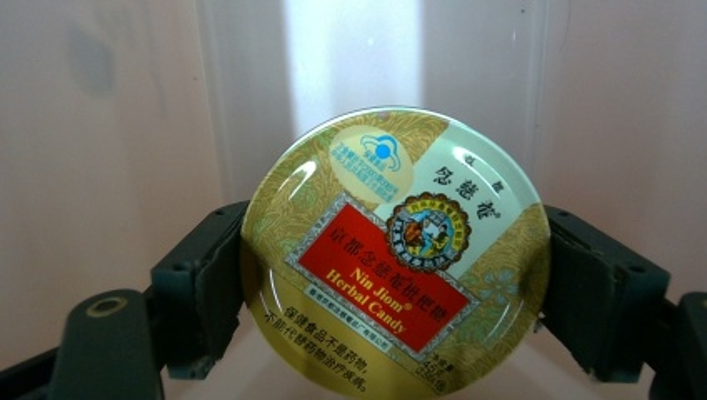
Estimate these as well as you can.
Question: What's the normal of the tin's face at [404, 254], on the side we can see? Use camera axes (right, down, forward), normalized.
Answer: (-0.03, 0.19, -0.98)

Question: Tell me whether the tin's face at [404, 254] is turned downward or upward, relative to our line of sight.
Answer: Down.

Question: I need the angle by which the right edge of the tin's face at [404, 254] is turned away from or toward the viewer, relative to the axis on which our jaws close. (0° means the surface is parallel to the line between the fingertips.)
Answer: 2 degrees toward.

